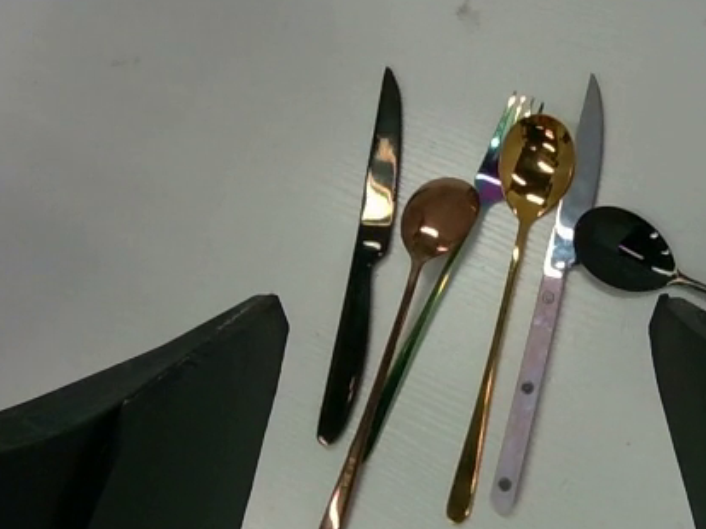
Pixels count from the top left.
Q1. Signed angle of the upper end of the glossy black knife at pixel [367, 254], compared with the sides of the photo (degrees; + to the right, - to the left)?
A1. 10

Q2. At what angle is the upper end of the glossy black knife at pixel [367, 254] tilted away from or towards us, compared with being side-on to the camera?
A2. 16 degrees away

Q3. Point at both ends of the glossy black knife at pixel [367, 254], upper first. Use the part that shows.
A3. [400, 71] and [333, 445]

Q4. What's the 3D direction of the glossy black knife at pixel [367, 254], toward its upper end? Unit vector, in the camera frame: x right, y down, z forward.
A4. x=0.17, y=-0.96, z=0.24

